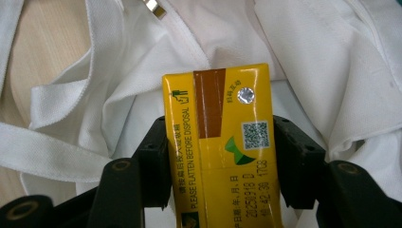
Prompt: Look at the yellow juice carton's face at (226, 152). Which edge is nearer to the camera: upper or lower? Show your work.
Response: Normal (right, down, forward): [0.00, 0.08, -1.00]
Result: the upper edge

